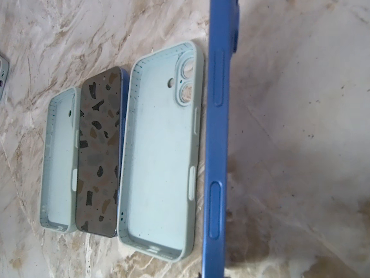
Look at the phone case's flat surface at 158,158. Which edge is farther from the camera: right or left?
left
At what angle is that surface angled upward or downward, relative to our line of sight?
up by 8 deg
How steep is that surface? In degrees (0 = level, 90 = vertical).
1 deg
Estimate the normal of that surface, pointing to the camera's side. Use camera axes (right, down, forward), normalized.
[-0.60, -0.17, -0.78]
